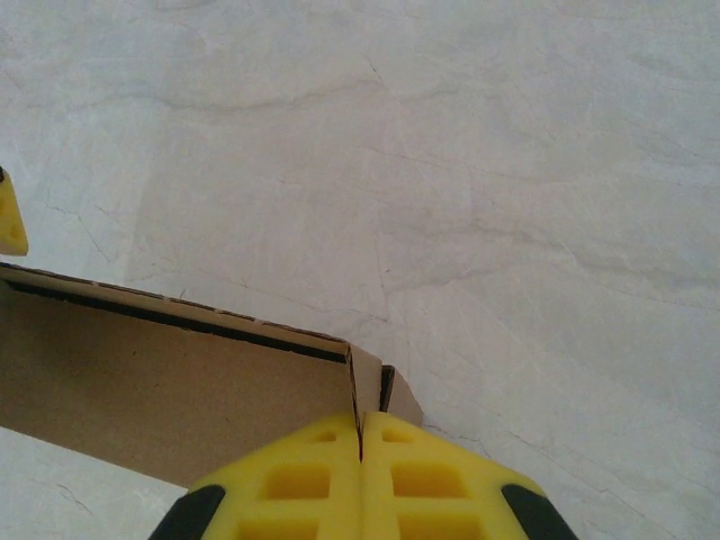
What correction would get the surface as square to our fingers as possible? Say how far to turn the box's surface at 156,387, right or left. Turn it 10° right
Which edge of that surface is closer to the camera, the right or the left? Right
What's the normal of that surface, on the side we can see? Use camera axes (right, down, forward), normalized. (-0.16, -0.06, -0.99)
